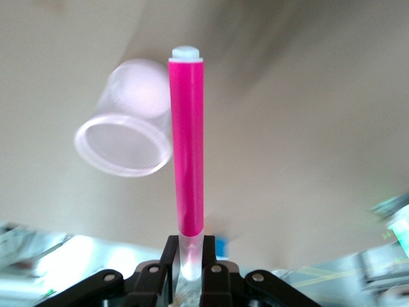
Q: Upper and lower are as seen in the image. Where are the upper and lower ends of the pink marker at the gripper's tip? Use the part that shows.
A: x=186, y=46 and x=192, y=279
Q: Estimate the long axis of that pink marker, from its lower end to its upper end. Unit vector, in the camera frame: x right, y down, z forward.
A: [0.00, -0.90, -0.43]
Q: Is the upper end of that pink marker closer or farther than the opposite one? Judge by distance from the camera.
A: closer
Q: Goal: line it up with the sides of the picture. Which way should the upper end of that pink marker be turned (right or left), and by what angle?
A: turn it right by 2°
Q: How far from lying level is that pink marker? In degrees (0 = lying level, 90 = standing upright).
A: 26°
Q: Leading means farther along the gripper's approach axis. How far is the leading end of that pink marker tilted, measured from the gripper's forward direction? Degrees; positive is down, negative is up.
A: 69
